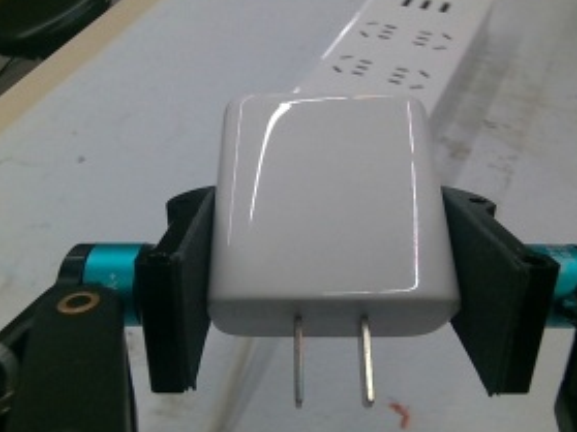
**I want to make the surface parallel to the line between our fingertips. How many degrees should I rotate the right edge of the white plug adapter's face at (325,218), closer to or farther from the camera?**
turn it 3 degrees farther from the camera

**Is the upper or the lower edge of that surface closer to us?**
the lower edge

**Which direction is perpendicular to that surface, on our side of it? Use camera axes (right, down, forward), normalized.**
x=-0.04, y=-0.50, z=-0.86

